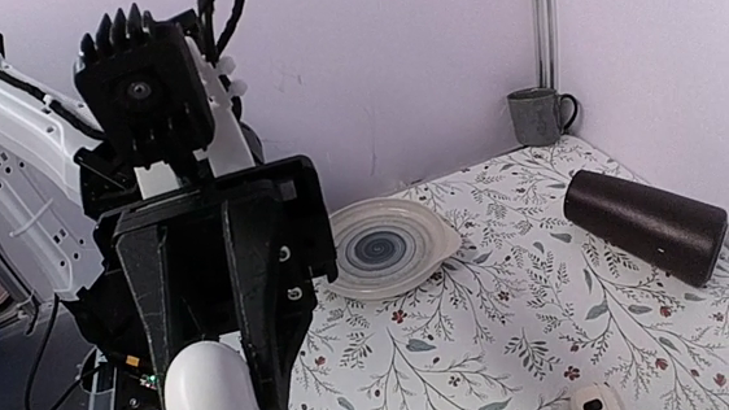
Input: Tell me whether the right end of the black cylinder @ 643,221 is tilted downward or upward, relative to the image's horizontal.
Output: Downward.
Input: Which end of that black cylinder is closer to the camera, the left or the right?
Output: The right end.
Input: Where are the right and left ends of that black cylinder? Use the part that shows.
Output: 719,255 and 567,190
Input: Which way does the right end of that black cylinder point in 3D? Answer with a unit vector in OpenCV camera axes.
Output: (0.59, 0.30, -0.75)
